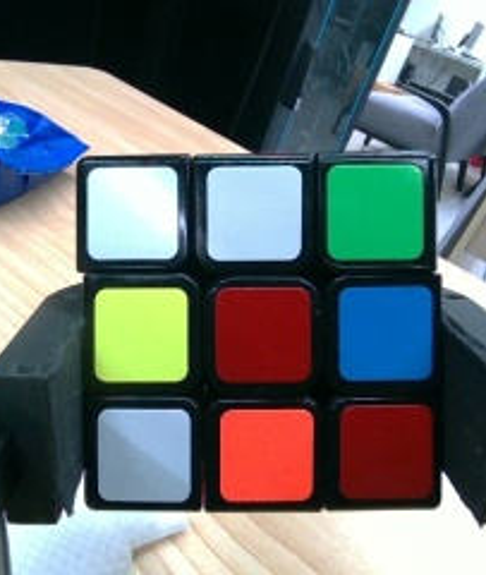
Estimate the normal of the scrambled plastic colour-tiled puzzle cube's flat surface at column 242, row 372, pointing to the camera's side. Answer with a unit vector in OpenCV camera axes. x=0.02, y=-0.01, z=-1.00
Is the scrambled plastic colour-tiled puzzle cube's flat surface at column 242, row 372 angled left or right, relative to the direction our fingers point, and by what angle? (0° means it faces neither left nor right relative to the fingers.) 3 degrees left
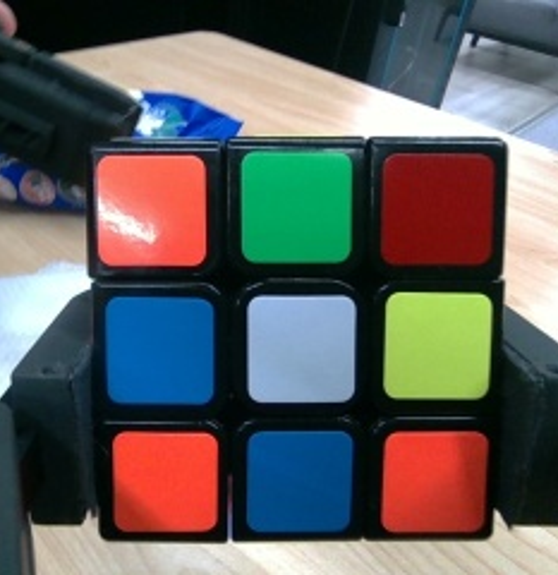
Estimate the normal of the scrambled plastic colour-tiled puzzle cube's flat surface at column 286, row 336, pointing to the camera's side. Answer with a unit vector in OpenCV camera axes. x=0.08, y=0.13, z=-0.99
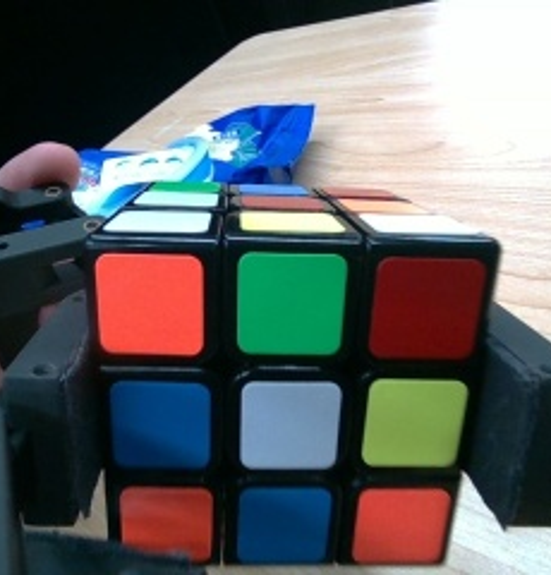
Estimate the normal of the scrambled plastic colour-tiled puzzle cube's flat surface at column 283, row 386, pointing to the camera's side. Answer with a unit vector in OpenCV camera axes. x=0.13, y=0.26, z=-0.96
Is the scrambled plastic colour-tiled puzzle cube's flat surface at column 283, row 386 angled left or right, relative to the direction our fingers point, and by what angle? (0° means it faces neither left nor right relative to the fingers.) 2 degrees right
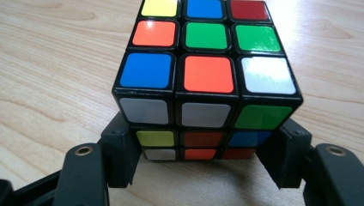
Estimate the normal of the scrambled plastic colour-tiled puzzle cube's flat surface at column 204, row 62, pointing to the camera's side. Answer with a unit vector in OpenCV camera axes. x=0.01, y=-0.48, z=-0.88
